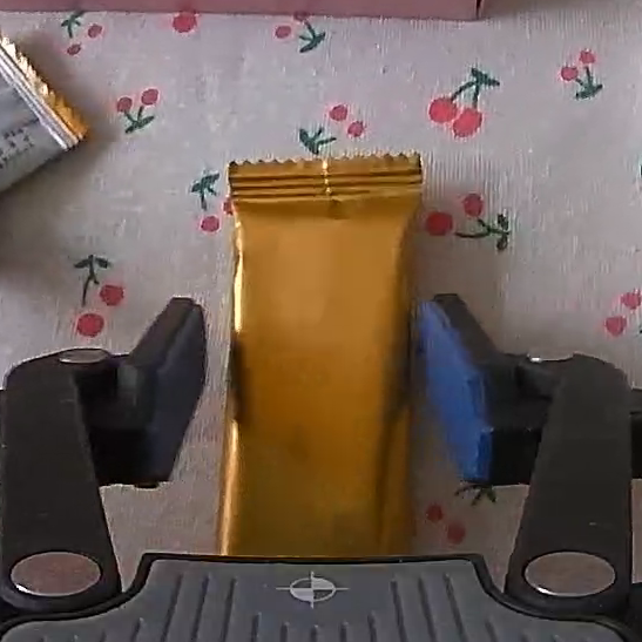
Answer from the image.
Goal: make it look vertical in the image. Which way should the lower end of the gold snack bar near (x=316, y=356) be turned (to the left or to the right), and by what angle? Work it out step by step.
Ends: lower (x=306, y=559); upper (x=324, y=151)
Result: turn it 3° to the right
